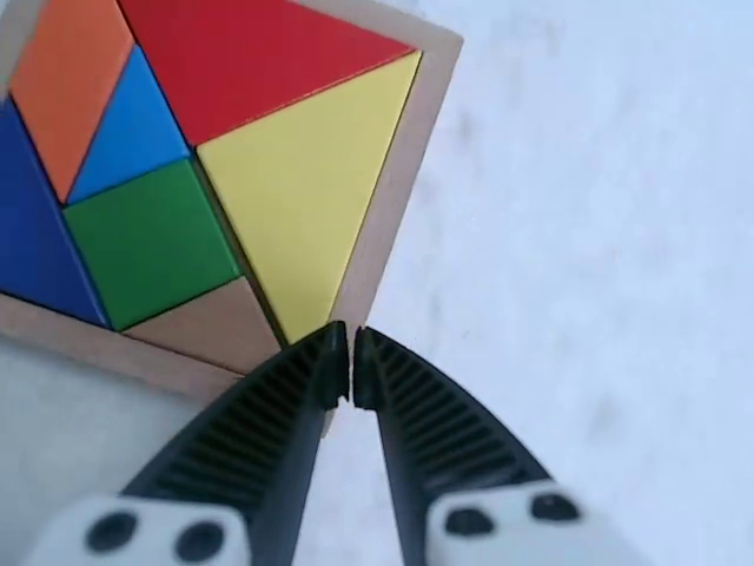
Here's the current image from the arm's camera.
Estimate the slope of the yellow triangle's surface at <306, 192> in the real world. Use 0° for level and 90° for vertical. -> 5°
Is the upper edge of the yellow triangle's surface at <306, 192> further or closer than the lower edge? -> Further
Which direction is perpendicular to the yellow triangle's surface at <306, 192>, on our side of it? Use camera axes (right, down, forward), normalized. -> x=0.09, y=-0.08, z=-0.99
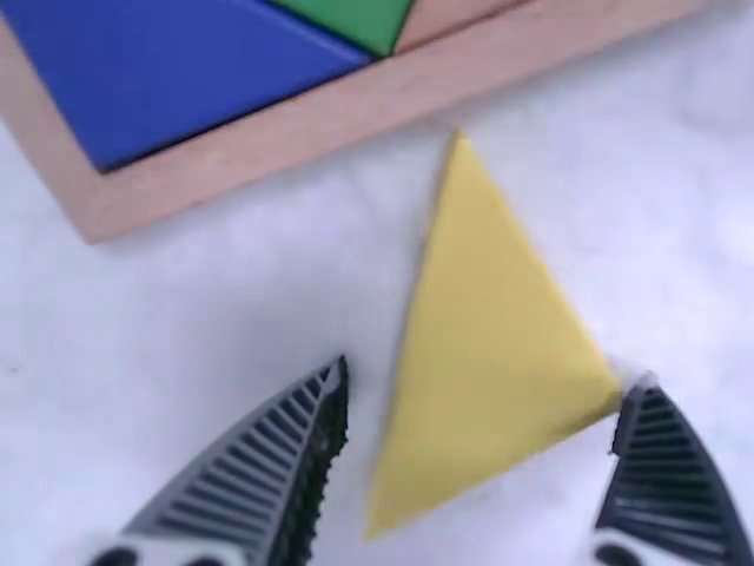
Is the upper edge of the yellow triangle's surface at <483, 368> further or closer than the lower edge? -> Closer
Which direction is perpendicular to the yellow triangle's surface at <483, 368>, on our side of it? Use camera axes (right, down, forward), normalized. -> x=-0.04, y=0.43, z=-0.90
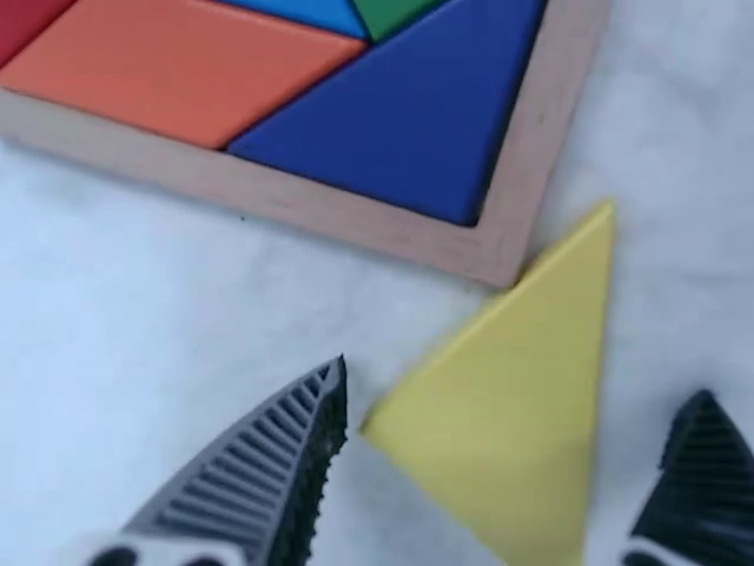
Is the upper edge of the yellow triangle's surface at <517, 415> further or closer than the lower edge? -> Closer
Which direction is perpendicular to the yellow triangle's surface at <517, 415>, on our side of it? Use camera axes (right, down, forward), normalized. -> x=-0.16, y=0.31, z=-0.94
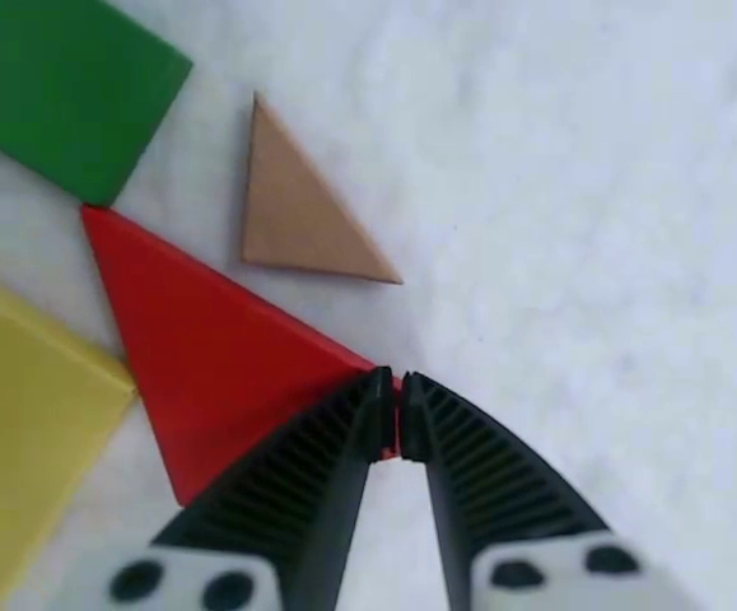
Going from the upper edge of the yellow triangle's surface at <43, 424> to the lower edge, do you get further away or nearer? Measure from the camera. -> Further away
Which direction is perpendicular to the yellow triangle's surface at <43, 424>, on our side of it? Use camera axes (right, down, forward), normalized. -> x=-0.04, y=0.15, z=-0.99
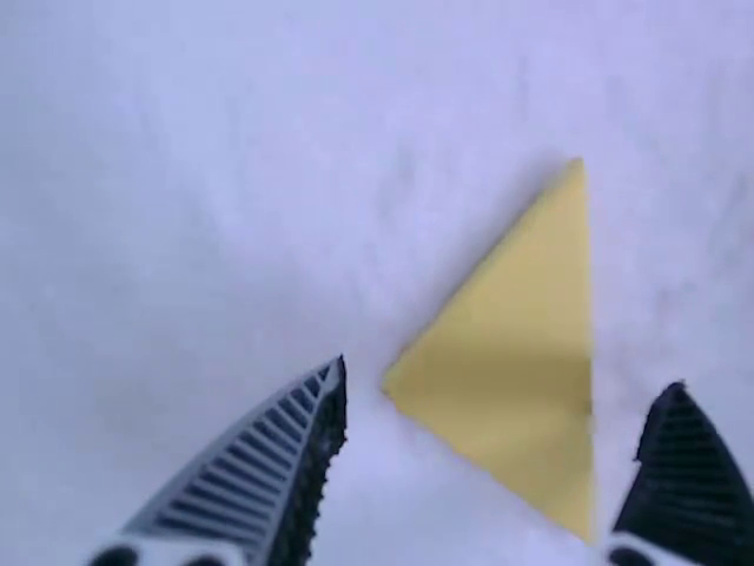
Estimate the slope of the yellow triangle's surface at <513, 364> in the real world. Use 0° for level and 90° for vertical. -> 2°
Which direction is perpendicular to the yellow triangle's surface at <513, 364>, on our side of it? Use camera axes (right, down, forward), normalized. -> x=-0.02, y=0.27, z=-0.96
